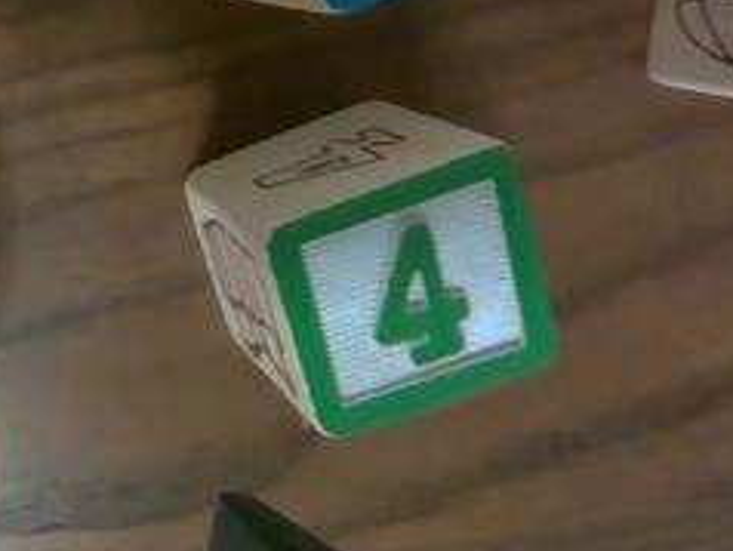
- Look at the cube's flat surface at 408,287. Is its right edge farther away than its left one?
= Yes
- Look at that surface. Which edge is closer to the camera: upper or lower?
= The upper edge
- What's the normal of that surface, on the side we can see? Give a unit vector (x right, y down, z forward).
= x=0.43, y=0.31, z=-0.85
